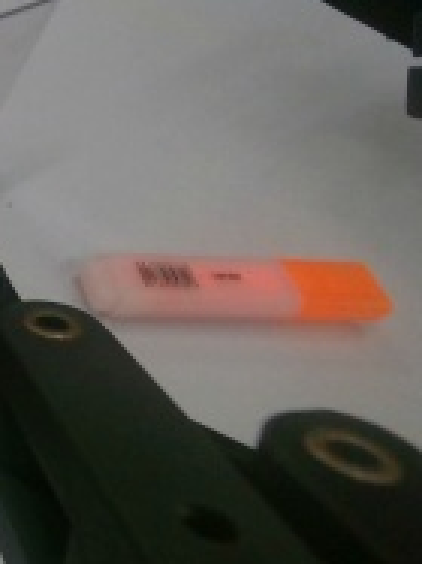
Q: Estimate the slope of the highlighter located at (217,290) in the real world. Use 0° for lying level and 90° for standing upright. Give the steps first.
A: Ends: right (390,295); left (79,287)
Axis, left to right (right, down, forward): x=0.76, y=0.00, z=0.65
Up: x=0.55, y=-0.56, z=-0.62
Result: 1 deg
